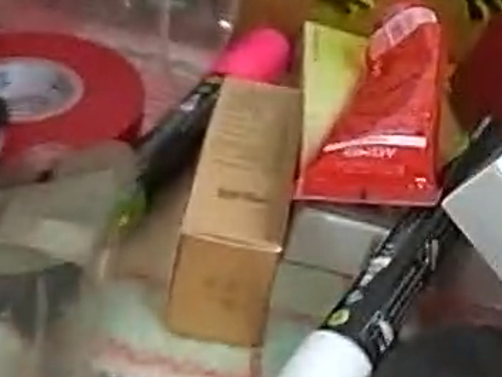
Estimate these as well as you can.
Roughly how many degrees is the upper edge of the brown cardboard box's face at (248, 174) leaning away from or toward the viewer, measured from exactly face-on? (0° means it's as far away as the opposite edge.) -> Away from the viewer by 56°
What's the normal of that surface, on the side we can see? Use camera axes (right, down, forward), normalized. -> (0.16, -0.81, -0.56)
